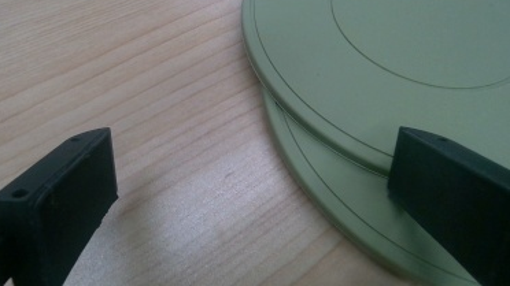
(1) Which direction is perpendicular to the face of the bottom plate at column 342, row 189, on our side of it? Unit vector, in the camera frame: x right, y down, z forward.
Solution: x=0.12, y=-0.39, z=-0.91
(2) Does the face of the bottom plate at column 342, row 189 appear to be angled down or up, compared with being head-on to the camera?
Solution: Up.
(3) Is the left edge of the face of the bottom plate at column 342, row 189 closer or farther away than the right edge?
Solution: Closer.
